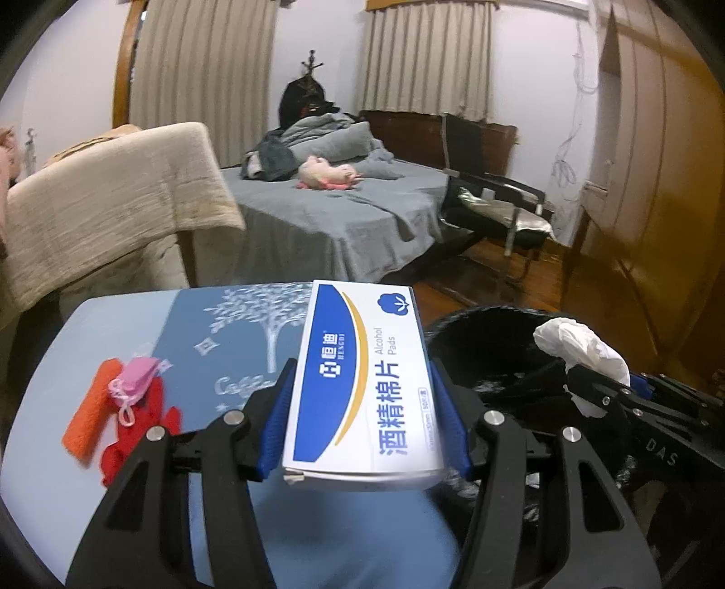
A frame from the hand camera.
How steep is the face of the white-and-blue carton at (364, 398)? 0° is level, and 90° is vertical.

7°

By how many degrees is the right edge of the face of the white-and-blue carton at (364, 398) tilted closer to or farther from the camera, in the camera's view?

7° farther

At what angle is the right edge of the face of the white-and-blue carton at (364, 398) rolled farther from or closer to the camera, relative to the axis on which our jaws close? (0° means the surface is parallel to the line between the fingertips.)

6° farther

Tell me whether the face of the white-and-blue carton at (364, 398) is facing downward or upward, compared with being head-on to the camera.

up

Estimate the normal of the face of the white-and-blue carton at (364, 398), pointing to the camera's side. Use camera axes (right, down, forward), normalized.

[0.11, -0.76, -0.64]

